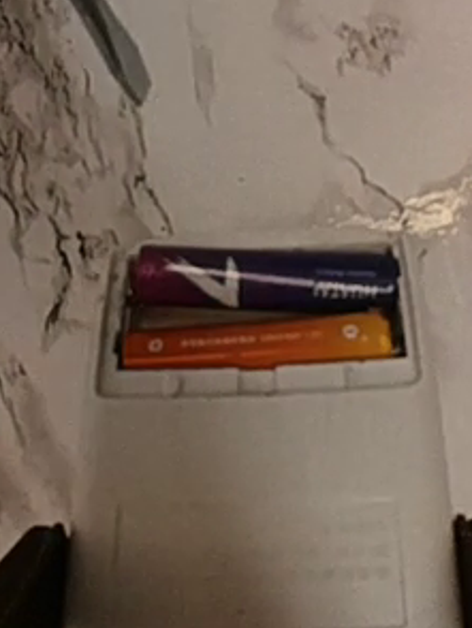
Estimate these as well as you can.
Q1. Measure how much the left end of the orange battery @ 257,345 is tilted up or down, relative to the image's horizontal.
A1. Down by 4 degrees.

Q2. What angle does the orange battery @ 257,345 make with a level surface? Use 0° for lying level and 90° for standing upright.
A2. 15 degrees.

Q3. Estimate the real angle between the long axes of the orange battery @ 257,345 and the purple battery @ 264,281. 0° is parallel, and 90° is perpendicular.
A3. 6 degrees.

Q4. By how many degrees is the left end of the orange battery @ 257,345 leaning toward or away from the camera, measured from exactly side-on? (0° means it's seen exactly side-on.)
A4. Away by 4 degrees.

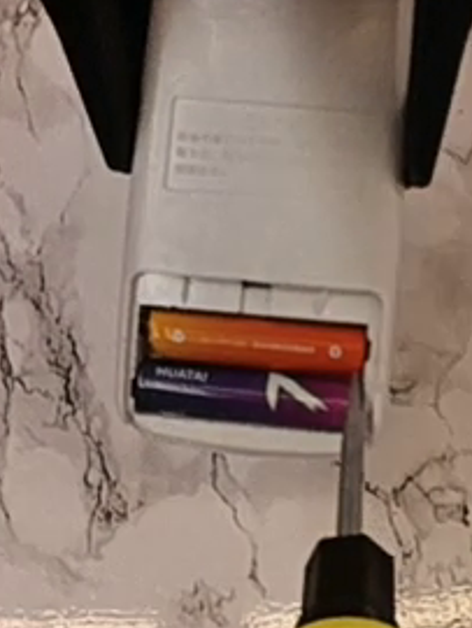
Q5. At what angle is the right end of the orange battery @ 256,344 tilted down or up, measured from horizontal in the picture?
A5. Down by 5 degrees.

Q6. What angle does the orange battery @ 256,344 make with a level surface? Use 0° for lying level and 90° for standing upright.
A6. 9 degrees.

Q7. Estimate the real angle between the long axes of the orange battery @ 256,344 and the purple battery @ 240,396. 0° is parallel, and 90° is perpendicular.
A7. 1 degree.

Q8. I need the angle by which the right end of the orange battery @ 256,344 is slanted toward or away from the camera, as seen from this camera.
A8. Toward by 6 degrees.

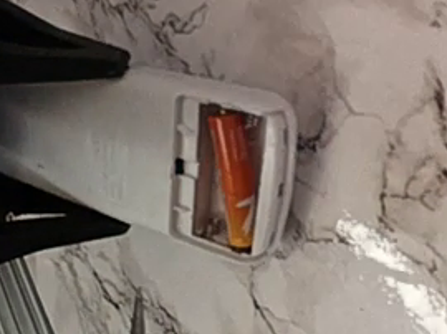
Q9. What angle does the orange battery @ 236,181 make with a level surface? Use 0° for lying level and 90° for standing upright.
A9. 15 degrees.

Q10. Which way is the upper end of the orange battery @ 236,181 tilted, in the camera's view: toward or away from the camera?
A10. Toward.

